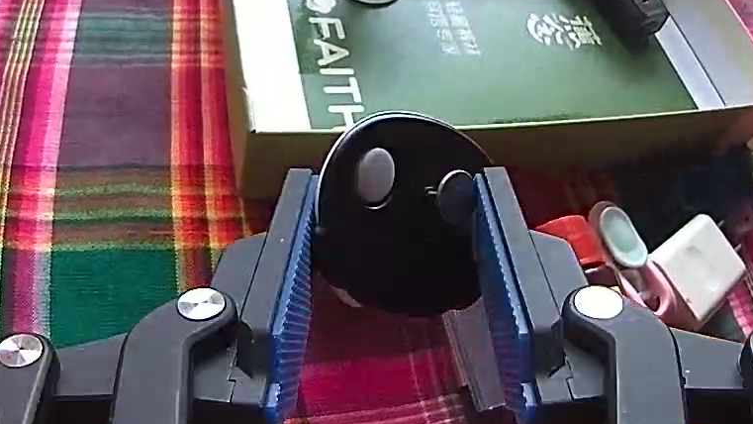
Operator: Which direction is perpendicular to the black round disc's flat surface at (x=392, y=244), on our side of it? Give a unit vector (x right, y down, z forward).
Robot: [0.22, 0.21, -0.95]
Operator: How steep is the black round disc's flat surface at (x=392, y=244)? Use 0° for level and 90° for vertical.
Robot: 38°
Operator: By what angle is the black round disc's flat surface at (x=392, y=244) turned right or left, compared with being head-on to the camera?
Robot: 15° right
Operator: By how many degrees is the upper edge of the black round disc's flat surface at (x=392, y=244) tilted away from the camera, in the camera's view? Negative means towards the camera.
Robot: -15
